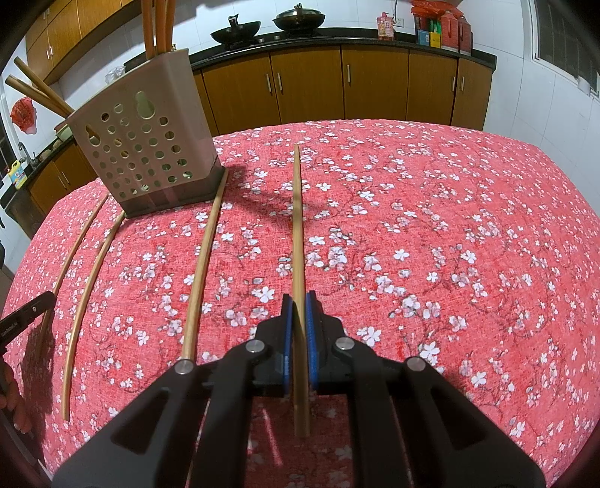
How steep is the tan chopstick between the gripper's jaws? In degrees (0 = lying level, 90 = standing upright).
1°
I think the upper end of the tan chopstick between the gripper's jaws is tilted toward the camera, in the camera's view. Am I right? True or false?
false
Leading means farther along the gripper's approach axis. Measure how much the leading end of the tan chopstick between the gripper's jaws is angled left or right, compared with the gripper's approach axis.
1° left
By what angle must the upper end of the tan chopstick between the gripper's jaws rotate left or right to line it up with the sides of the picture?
turn it 1° right
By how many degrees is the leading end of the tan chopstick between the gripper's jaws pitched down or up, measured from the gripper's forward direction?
35° up
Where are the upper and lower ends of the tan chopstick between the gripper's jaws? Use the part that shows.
(x=296, y=144) and (x=302, y=437)
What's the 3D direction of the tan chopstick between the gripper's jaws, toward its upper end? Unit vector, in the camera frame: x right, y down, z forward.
(-0.02, -0.76, 0.65)
